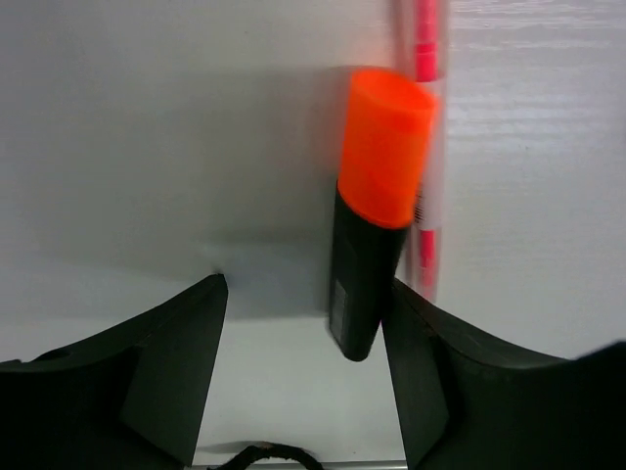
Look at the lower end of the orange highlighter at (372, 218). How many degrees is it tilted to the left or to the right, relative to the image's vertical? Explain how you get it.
Ends: lower (344, 358); upper (401, 70)
Result: 11 degrees left
